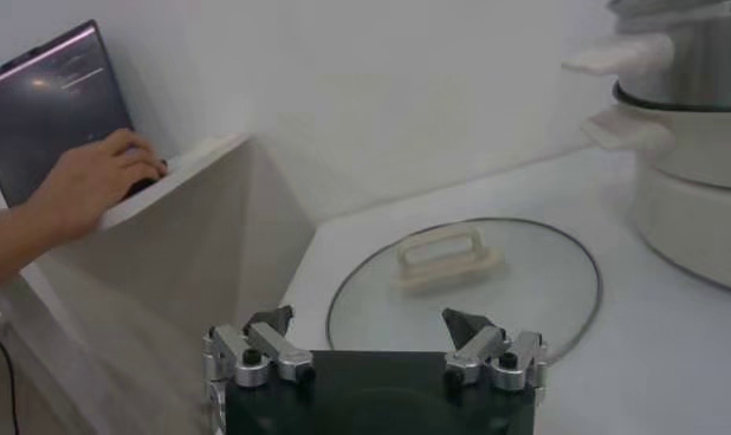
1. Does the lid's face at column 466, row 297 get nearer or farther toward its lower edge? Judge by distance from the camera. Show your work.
Normal (right, down, forward): [-0.31, -0.87, -0.39]
Result: Nearer
